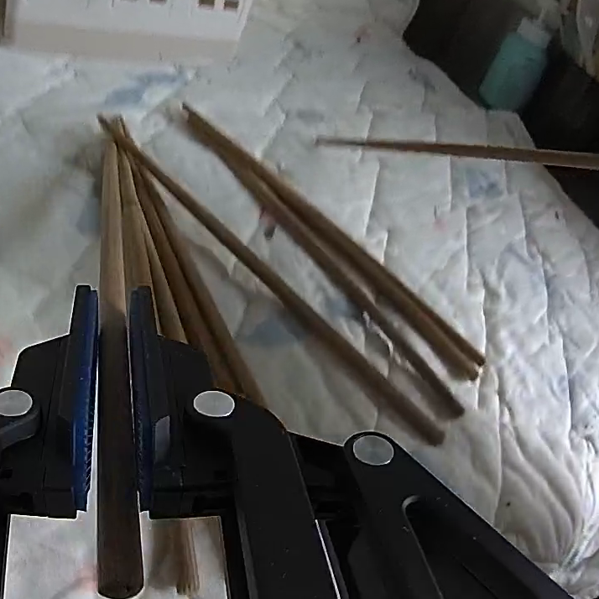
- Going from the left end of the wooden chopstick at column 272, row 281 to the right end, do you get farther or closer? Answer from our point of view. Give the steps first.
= Ends: right column 438, row 445; left column 99, row 117
Axis, left to right (right, down, forward): [0.72, 0.68, -0.15]
Result: Closer.
